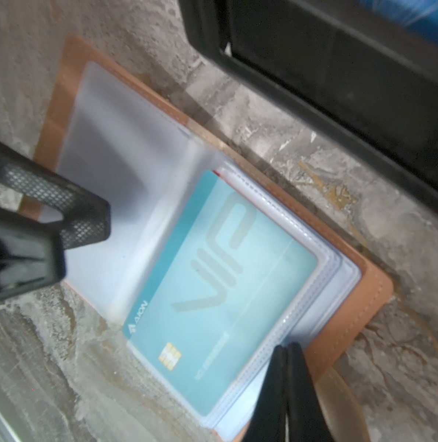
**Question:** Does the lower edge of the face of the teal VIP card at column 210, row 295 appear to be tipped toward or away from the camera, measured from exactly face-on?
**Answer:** Away.

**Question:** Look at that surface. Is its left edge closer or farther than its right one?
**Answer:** Farther.

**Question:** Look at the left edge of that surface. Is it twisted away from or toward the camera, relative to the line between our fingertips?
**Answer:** Away.

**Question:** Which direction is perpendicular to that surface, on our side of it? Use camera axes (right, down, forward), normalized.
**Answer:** (-0.50, 0.09, -0.86)

